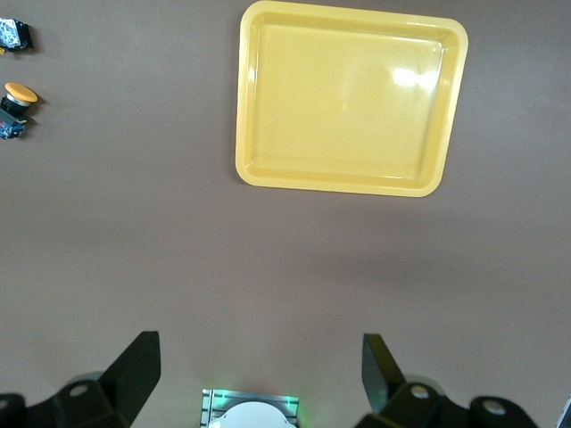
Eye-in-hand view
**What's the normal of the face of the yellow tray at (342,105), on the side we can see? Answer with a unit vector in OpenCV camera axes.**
x=0.02, y=0.28, z=-0.96

